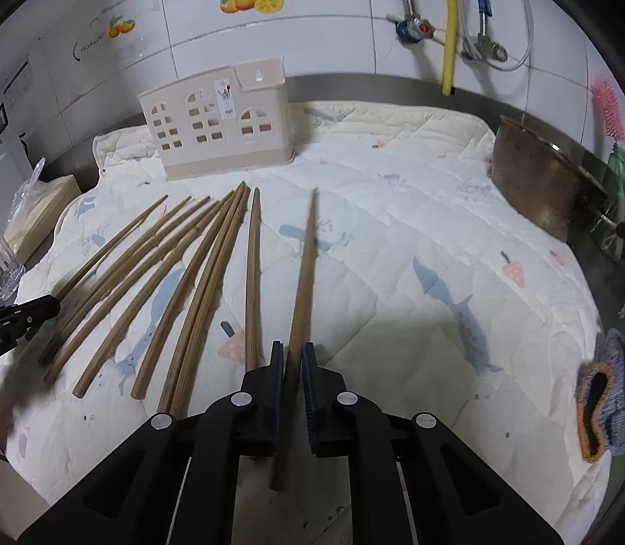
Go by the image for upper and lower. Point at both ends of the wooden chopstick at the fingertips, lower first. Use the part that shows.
(276, 490) and (316, 188)
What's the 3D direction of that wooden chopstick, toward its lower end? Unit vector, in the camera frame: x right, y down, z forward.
(-0.07, 0.72, -0.69)
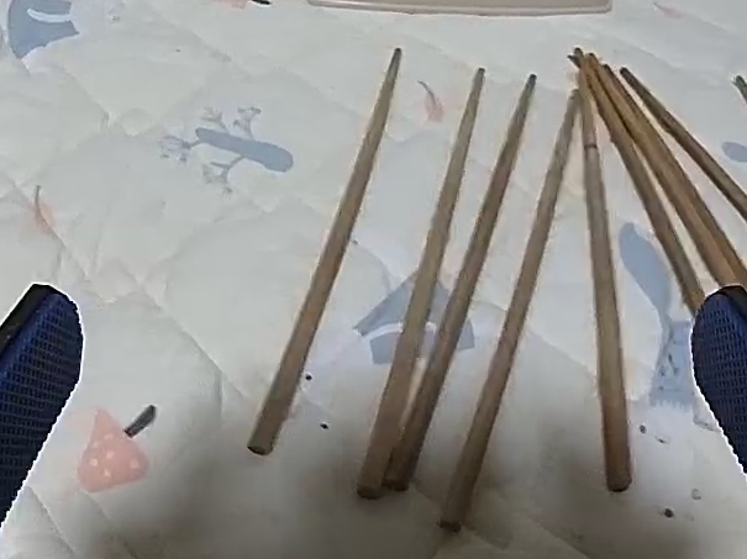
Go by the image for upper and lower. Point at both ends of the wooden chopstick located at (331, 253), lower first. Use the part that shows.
(260, 454) and (403, 50)
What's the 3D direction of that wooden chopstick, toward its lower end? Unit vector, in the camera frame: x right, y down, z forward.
(-0.21, 0.73, -0.66)
